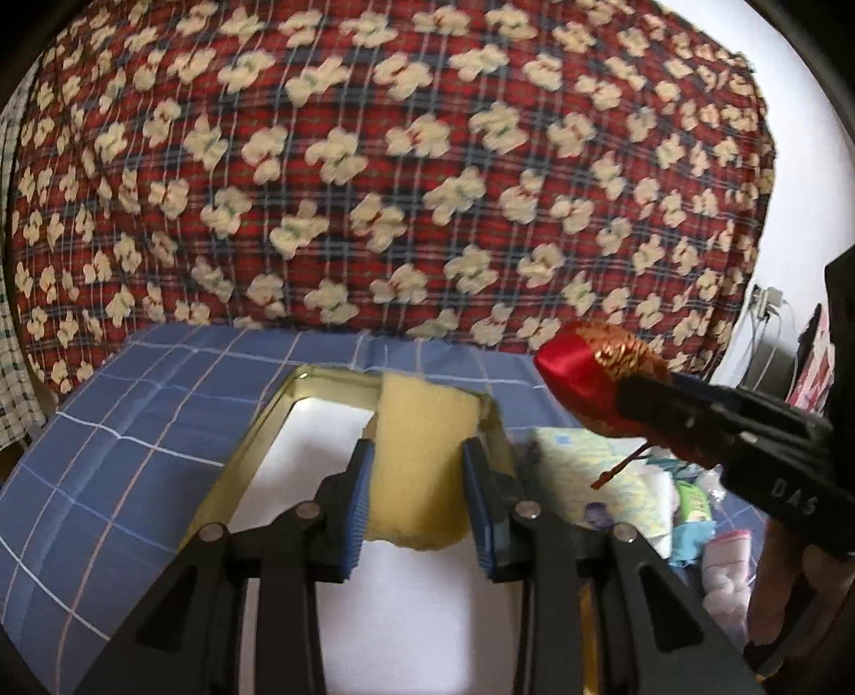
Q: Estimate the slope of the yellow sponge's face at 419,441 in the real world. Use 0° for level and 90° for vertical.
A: 21 degrees
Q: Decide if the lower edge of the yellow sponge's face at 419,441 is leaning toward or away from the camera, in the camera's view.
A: Toward the camera
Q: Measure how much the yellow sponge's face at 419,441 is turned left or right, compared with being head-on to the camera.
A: Right by 14 degrees
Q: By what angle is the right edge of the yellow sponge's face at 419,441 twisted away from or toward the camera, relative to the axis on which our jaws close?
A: Away from the camera by 12 degrees
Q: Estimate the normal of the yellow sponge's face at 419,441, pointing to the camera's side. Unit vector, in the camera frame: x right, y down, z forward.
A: x=0.24, y=-0.66, z=-0.71
